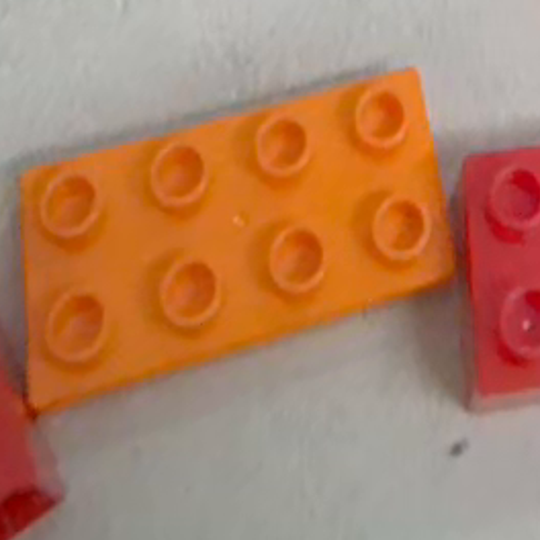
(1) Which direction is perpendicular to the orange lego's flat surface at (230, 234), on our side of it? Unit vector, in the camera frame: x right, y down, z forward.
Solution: (-0.04, -0.21, -0.98)
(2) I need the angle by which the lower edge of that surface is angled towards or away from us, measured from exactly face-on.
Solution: Towards by 14 degrees
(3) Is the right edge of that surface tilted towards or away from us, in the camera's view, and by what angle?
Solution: Towards by 4 degrees
